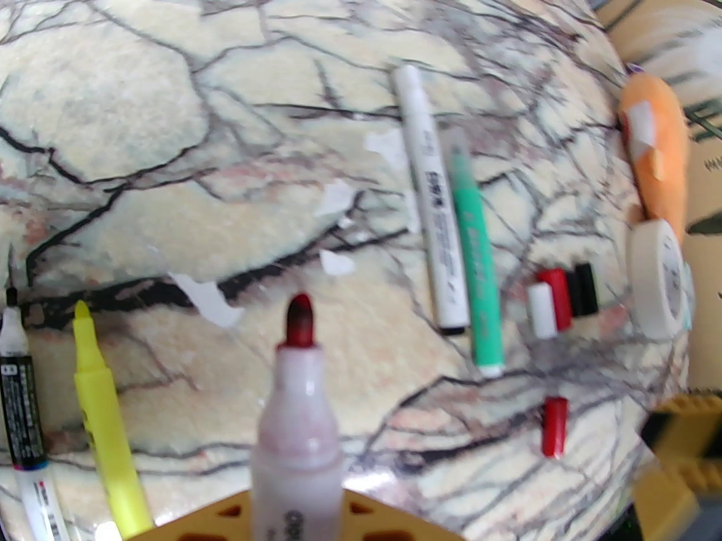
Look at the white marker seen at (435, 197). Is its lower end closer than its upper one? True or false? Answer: true
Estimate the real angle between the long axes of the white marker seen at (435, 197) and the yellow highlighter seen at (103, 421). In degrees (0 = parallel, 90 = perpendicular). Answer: 6 degrees
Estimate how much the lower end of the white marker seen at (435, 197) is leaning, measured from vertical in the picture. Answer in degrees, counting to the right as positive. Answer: 11
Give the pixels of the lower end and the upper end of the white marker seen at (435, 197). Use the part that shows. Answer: (453, 334) and (403, 65)
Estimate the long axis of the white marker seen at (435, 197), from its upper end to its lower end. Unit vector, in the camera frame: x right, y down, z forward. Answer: (0.11, 0.99, -0.12)
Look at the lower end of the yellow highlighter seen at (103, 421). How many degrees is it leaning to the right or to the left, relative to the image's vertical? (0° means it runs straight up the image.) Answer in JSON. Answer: {"direction": "right", "degrees": 14}
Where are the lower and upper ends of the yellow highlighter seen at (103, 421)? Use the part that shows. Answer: (139, 536) and (79, 301)
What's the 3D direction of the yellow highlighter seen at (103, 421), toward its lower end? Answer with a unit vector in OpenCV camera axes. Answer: (0.22, 0.97, -0.10)
